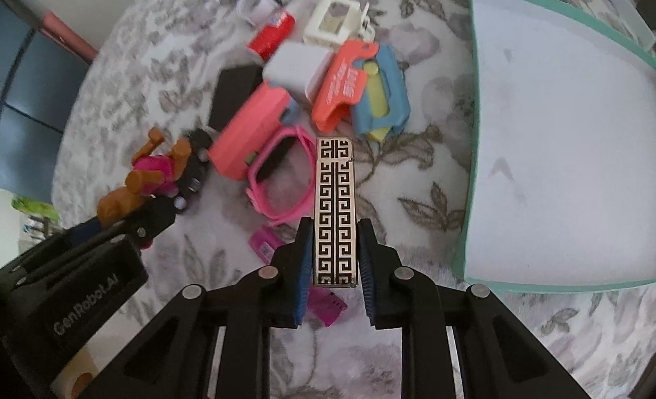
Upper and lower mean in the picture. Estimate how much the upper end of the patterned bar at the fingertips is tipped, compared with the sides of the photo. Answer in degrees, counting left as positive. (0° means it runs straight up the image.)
-1
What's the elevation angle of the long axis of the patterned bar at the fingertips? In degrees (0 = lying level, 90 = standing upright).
17 deg.
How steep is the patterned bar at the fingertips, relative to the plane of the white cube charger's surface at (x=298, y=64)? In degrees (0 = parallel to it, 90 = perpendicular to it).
18 deg.
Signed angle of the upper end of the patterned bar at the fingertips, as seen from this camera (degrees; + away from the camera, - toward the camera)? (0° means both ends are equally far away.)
24
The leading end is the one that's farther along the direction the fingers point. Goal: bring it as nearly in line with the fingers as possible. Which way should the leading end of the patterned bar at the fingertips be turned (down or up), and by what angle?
Turn it down by 41 deg.
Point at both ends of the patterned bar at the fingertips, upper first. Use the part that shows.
(x=335, y=136) and (x=333, y=287)
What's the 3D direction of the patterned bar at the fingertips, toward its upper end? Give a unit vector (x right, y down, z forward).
(0.03, -0.91, 0.42)
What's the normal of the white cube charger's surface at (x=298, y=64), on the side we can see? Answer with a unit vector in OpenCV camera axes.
(-0.26, -0.11, -0.96)
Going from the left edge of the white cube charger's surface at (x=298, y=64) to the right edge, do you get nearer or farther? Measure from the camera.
Nearer.
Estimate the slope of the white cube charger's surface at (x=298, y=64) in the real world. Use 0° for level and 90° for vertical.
1 deg.
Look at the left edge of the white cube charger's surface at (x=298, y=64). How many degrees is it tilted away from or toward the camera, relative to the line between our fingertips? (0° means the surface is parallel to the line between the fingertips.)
Away by 14 deg.
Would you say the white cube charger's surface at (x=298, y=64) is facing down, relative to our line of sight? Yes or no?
No.
